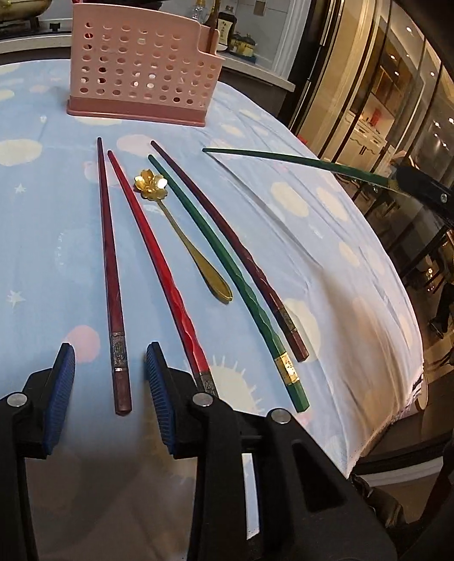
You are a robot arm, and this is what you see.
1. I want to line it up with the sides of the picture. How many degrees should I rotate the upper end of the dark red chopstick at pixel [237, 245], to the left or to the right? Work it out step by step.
Ends: upper [151, 141]; lower [304, 360]
Result: Turn it 35° to the right.
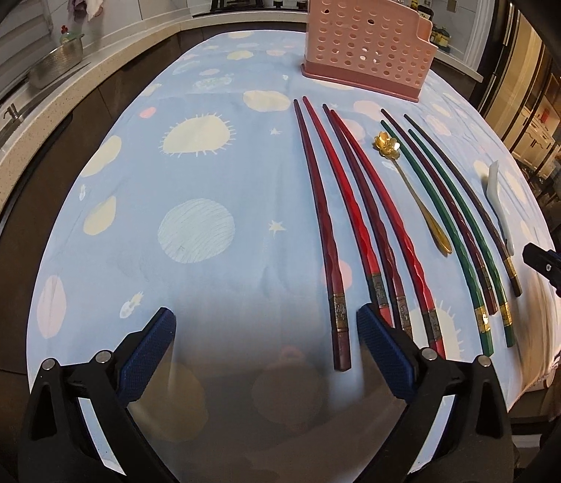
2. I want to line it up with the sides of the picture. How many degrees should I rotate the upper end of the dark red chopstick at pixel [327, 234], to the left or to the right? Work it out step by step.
Ends: upper [294, 99]; lower [343, 371]
Result: Turn it 10° to the right.
